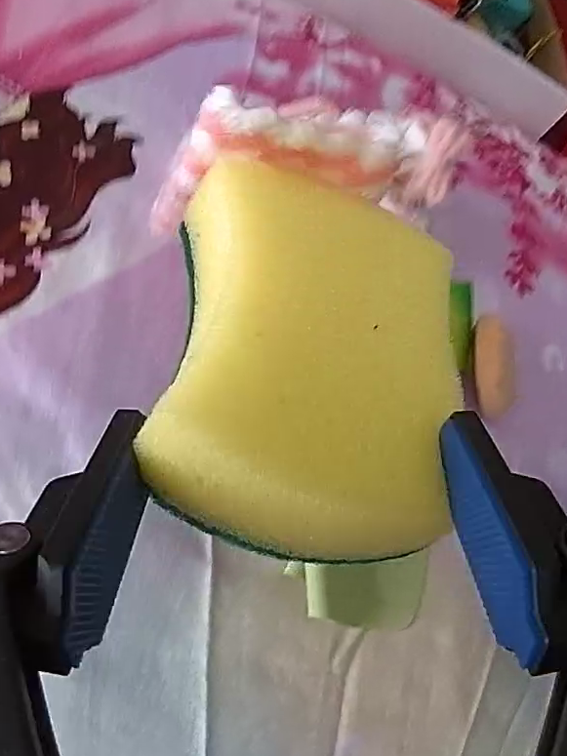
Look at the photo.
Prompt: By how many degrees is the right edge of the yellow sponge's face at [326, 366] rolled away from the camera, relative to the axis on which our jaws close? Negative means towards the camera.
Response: 18

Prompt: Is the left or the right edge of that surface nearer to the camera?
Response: Left.

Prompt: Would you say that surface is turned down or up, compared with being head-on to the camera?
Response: Up.

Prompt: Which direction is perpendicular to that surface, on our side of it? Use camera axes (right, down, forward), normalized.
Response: x=0.31, y=-0.41, z=-0.86

